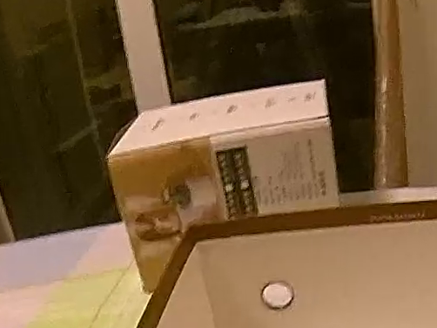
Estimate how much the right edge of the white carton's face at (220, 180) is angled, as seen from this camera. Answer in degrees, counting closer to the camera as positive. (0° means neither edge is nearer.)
6
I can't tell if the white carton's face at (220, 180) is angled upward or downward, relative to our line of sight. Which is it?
downward
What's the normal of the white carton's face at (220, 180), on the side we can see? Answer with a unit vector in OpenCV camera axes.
[-0.10, 0.32, -0.94]
